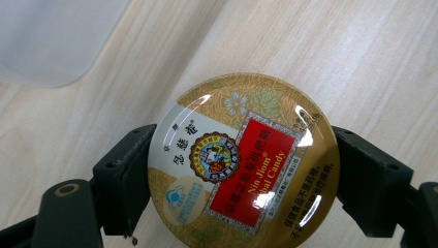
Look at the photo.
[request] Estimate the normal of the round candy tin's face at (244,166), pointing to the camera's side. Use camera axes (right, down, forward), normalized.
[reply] (-0.03, 0.05, -1.00)
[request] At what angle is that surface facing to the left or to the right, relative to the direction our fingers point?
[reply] Left by 2 deg.
